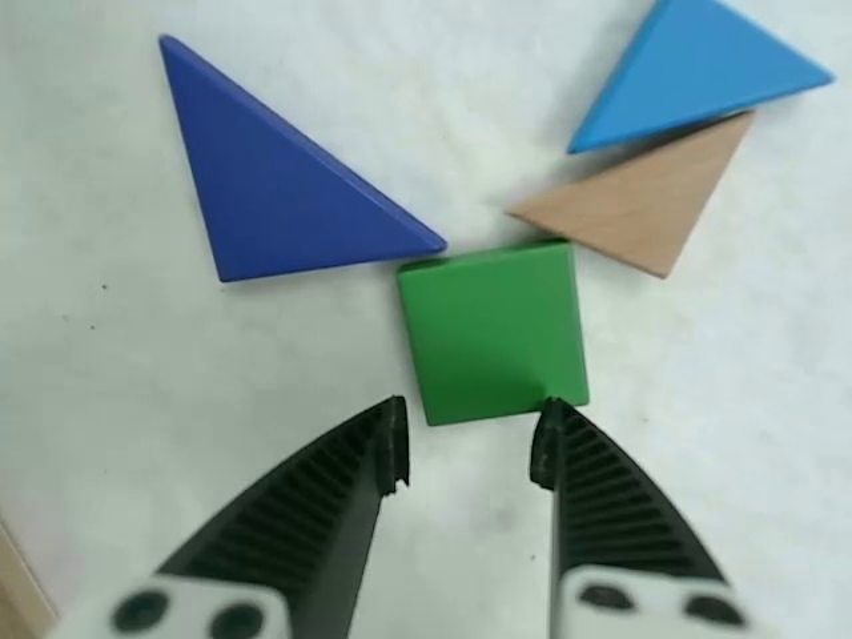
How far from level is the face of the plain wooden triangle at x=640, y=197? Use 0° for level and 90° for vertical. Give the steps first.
Normal (right, down, forward): [-0.12, 0.32, -0.94]
Up: [-0.10, 0.31, -0.95]
Result: 1°
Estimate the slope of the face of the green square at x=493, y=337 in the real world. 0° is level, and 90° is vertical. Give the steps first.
Normal (right, down, forward): [-0.09, 0.33, -0.94]
Up: [-0.10, 0.31, -0.95]
Result: 2°
